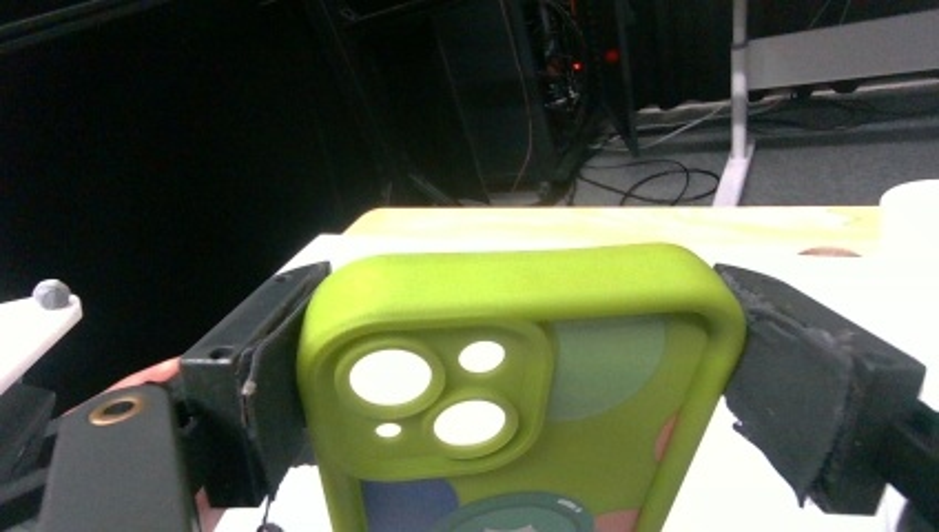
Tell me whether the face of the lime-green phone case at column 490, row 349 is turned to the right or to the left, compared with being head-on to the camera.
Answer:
Right
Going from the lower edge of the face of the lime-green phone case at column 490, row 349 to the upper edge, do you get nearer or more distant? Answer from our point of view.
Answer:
Nearer
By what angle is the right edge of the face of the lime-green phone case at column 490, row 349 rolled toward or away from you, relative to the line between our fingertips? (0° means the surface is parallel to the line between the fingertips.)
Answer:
6 degrees away
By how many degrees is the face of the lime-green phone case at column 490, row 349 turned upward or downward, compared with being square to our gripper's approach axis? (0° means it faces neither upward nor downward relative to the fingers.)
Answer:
11 degrees down
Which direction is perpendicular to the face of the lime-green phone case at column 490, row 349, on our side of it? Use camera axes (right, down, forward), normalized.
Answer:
(0.11, 0.48, -0.87)
